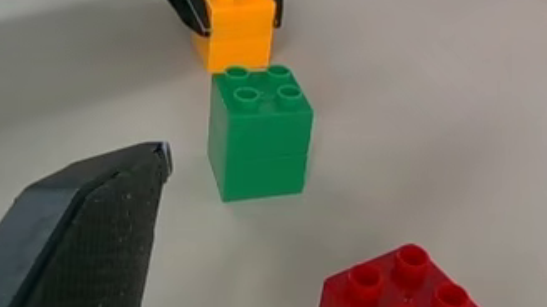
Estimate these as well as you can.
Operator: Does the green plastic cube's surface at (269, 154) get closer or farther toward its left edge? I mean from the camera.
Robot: Closer.
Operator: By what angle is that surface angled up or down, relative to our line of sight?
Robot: Down by 36°.
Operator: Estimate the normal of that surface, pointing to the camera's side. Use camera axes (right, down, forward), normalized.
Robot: (0.24, 0.56, -0.79)
